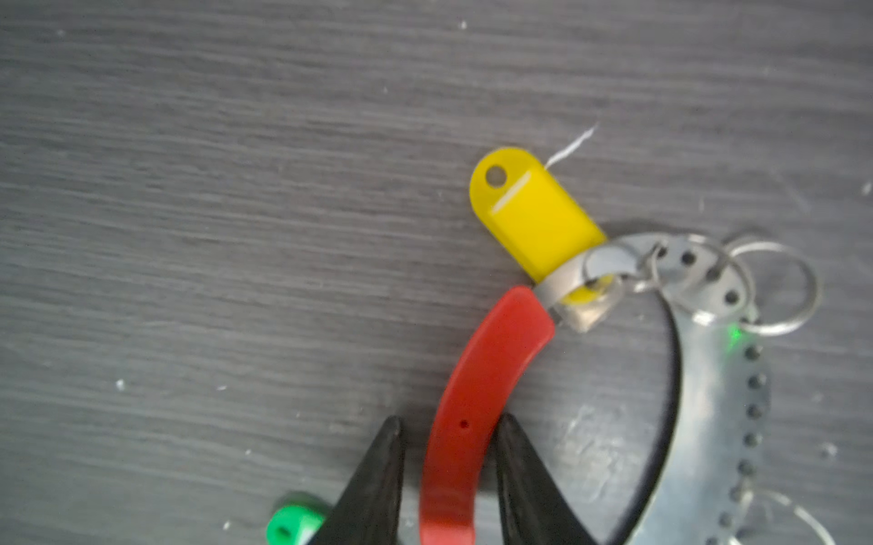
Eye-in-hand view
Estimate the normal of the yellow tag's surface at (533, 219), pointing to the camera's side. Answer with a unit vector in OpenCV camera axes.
x=-0.14, y=0.09, z=-0.99

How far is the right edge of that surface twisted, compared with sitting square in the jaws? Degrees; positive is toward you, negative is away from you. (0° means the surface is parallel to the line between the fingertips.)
7

